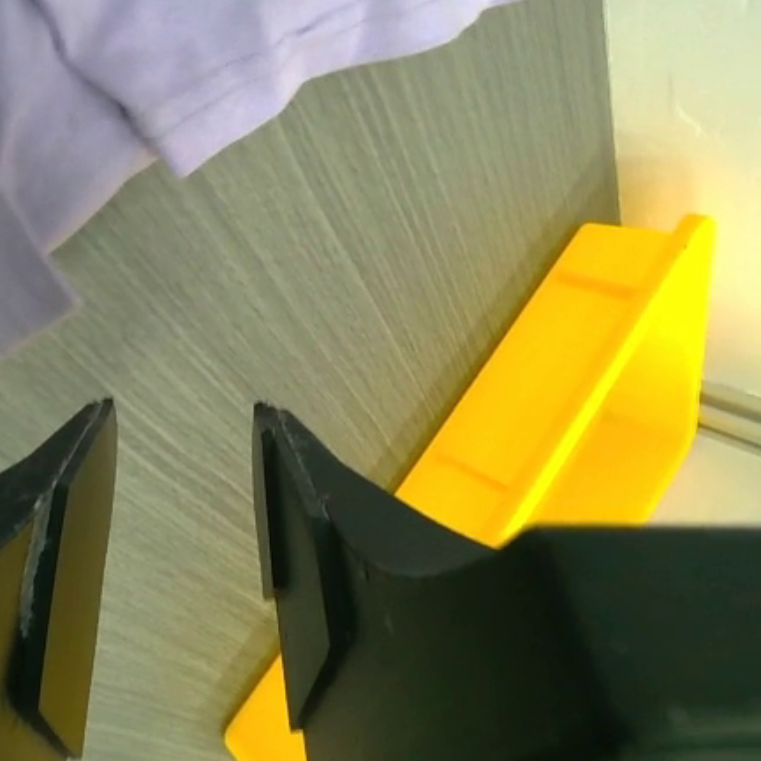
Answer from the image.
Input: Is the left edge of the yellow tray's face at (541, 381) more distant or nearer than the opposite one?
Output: More distant
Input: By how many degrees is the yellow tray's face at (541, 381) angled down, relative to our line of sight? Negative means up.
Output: -38
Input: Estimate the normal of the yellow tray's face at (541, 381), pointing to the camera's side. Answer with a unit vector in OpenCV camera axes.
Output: x=-0.43, y=-0.60, z=-0.68
